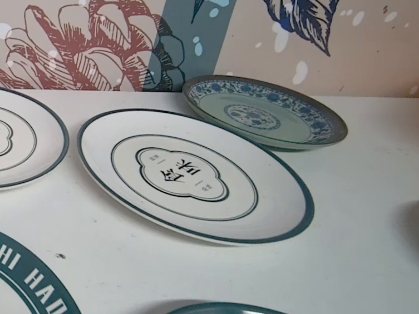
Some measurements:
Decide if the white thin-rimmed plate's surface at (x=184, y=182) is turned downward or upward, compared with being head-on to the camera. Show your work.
Normal (right, down, forward): (0.36, -0.82, -0.46)
Result: up
